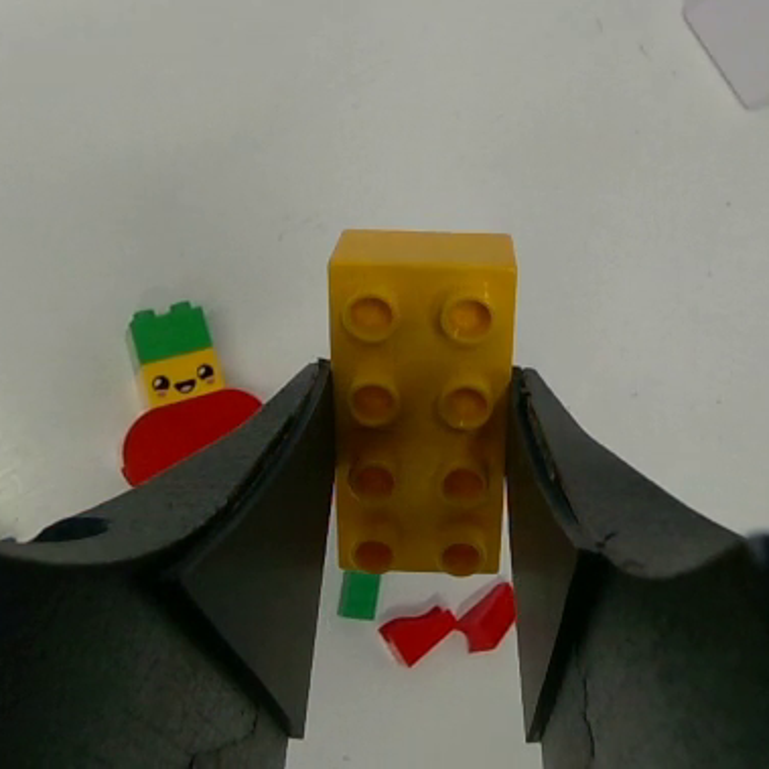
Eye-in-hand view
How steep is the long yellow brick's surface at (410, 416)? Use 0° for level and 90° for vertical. 42 deg
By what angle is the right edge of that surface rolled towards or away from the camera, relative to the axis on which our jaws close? 0 deg
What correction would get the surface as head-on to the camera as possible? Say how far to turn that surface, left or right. Turn it 4 deg right
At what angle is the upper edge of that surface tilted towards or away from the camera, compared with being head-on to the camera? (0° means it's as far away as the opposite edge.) 29 deg towards
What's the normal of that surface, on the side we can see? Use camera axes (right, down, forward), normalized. x=-0.09, y=0.45, z=-0.89
